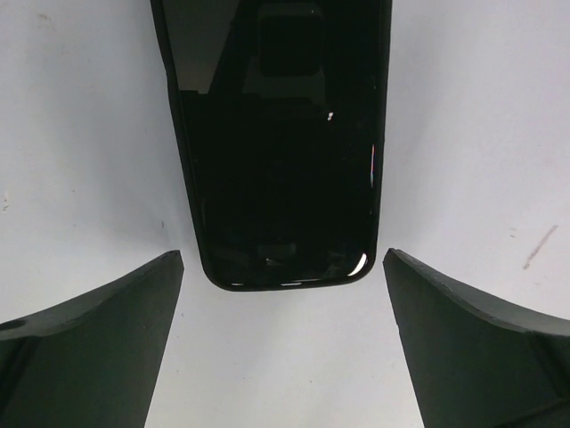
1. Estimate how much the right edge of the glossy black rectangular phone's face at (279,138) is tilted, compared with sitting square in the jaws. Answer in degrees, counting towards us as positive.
-5
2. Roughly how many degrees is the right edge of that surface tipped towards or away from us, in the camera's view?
away from us by 4 deg
